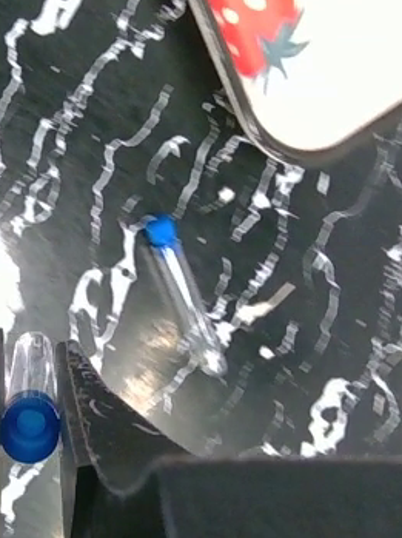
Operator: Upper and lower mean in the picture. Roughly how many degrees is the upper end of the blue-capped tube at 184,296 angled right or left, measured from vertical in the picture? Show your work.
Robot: Ends: upper 152,218; lower 216,376
Result: left by 22°
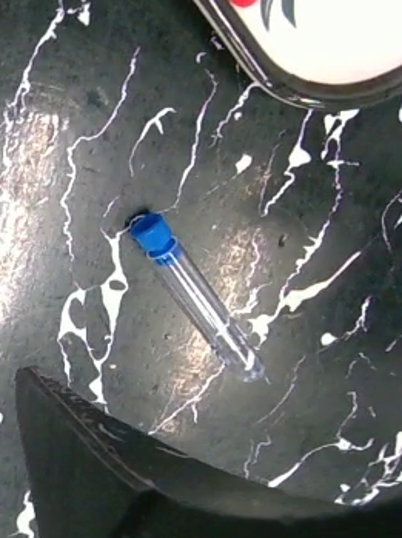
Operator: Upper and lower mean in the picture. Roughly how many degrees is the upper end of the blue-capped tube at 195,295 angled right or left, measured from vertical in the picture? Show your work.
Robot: Ends: upper 137,216; lower 256,380
Result: left by 36°
